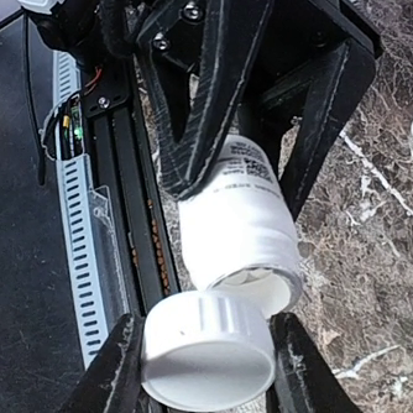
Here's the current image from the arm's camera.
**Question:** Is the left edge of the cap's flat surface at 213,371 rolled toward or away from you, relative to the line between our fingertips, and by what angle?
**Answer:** 3° toward me

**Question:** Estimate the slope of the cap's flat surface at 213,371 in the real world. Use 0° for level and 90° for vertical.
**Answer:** 54°

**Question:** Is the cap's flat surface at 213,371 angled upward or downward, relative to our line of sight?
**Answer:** downward

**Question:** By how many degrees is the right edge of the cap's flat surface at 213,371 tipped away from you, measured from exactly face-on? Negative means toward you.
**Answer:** 6

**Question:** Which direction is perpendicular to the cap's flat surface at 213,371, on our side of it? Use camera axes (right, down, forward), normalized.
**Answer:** (0.05, 0.56, -0.83)

